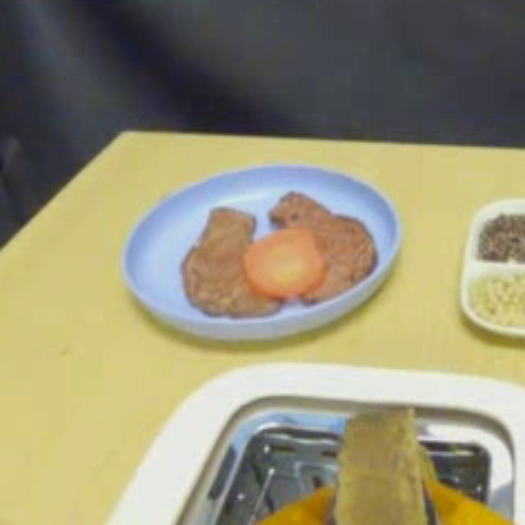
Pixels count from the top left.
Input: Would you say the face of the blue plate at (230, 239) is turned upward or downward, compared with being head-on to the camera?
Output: upward
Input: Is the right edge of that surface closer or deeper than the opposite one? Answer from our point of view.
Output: closer
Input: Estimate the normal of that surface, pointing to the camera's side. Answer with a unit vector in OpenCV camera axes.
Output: x=-0.15, y=-0.75, z=-0.65
